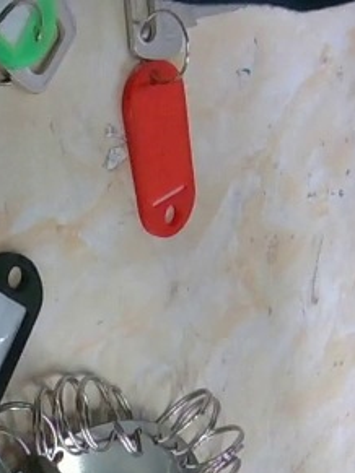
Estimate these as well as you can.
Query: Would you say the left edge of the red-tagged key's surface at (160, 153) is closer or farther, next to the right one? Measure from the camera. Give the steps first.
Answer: Normal (right, down, forward): [0.73, 0.18, -0.66]
Result: Closer
